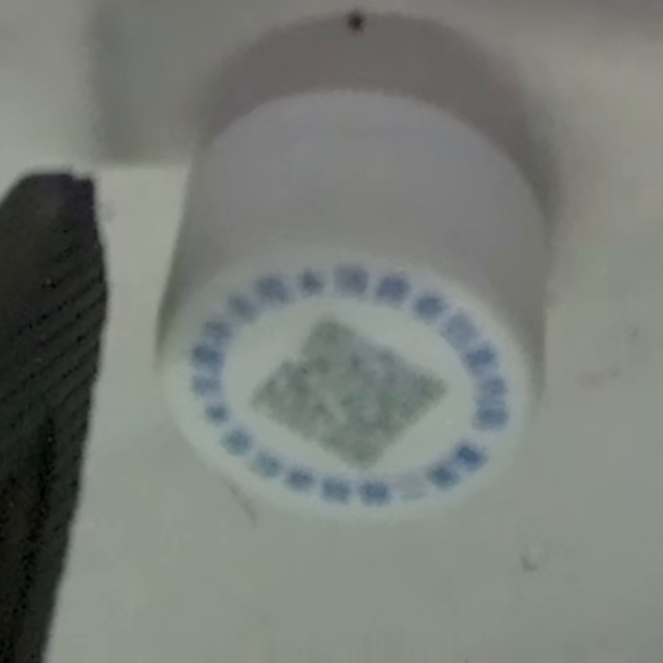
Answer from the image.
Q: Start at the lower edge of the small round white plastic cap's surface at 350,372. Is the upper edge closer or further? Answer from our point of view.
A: Closer
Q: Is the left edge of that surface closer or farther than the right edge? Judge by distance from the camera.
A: Farther
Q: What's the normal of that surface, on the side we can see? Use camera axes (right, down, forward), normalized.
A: x=-0.10, y=0.77, z=-0.63
